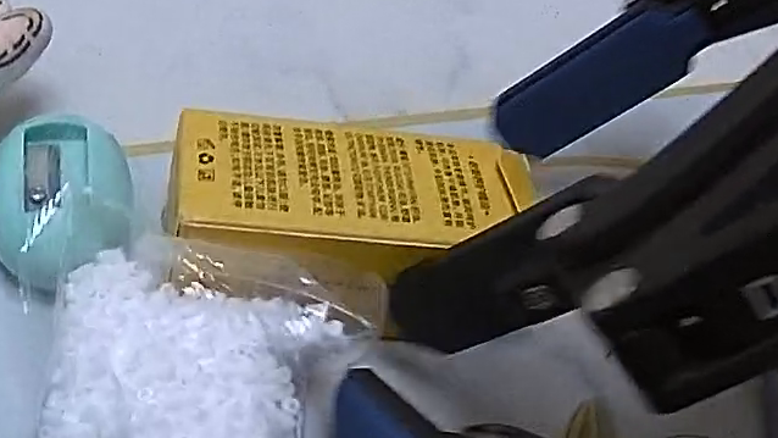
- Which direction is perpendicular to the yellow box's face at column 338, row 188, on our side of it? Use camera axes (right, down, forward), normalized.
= (0.26, -0.66, -0.70)
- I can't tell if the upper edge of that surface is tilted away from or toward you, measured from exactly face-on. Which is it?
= away
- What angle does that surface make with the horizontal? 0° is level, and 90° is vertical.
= 2 deg
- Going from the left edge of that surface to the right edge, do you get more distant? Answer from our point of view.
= yes
